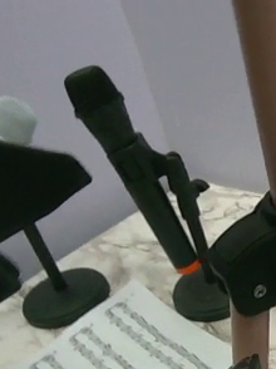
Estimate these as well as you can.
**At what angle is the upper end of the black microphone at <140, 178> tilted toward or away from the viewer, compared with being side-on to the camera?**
22 deg toward

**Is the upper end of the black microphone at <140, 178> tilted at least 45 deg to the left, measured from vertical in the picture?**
no

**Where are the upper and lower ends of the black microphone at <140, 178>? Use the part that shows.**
<81, 69> and <191, 272>

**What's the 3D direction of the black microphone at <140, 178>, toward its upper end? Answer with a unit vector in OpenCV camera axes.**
(-0.42, -0.83, -0.37)

